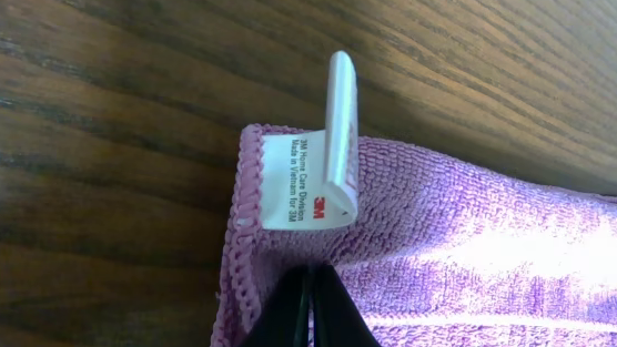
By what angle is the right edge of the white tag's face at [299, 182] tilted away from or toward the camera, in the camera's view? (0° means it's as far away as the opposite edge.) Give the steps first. Normal (right, down, forward): [0.04, -0.12, -0.99]
Result: 1 deg away
